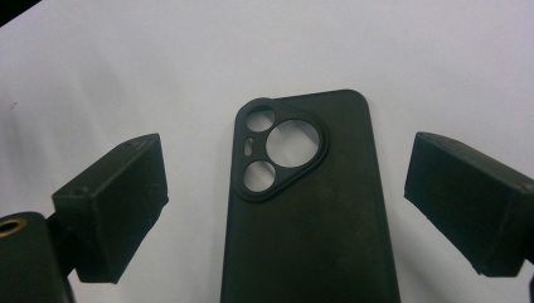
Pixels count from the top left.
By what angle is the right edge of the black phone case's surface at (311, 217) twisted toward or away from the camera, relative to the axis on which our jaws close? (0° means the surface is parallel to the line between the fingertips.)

14° toward

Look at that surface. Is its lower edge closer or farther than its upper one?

closer

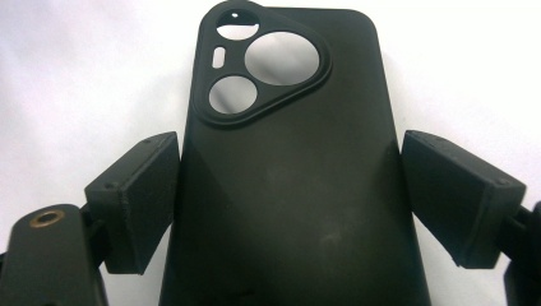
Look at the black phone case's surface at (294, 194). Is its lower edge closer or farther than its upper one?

closer

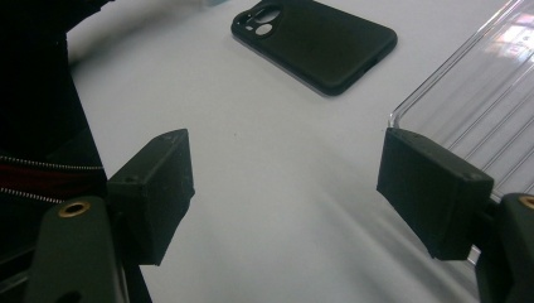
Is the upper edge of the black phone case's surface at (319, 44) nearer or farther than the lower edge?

farther

